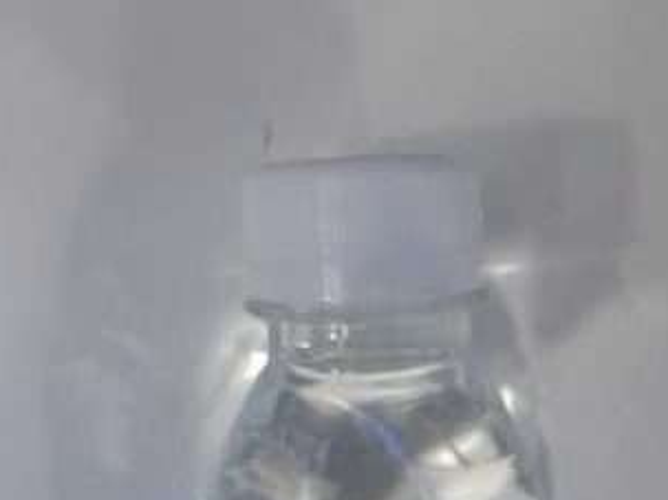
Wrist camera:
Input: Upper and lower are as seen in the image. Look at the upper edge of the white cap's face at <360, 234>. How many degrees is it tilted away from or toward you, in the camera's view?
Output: 6 degrees toward me.
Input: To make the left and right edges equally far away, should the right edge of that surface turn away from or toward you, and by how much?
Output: Turn it 3 degrees toward me.
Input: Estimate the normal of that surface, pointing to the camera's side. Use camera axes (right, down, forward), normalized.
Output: (0.03, 0.12, -0.99)
